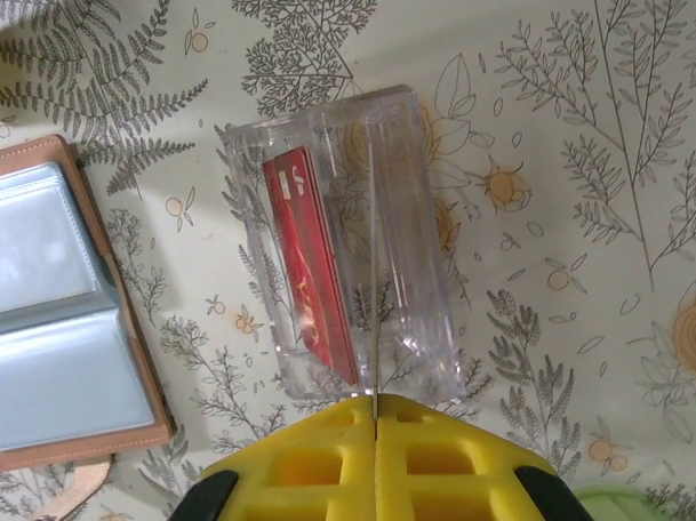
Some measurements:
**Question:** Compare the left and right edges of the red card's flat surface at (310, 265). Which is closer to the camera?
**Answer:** Right.

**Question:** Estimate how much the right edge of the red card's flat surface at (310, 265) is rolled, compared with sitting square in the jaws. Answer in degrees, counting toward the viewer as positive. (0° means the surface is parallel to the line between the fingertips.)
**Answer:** 60

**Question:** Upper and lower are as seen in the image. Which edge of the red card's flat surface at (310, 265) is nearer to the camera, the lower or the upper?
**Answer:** Upper.

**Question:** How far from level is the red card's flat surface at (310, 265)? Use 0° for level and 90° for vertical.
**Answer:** 56°.

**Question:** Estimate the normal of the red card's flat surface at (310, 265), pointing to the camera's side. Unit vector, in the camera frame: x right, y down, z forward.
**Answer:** x=-0.88, y=0.27, z=-0.39

